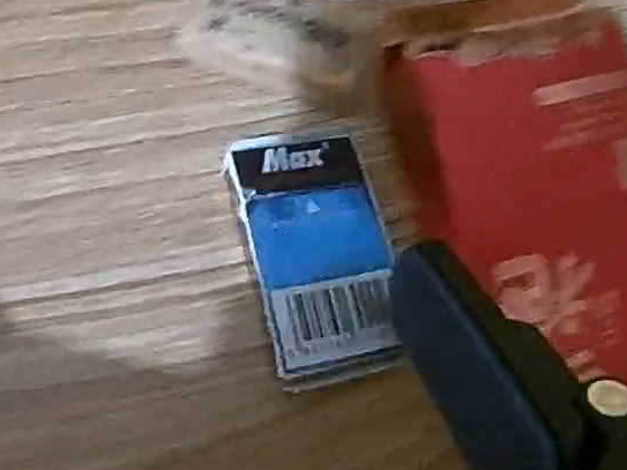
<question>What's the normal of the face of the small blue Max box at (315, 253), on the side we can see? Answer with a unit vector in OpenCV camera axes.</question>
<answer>(0.26, -0.37, -0.89)</answer>
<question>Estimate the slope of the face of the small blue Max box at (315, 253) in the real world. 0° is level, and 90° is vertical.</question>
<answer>2 degrees</answer>
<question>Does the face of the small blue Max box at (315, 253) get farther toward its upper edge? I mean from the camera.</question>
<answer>yes</answer>
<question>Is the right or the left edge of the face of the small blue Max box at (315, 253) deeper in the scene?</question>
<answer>right</answer>
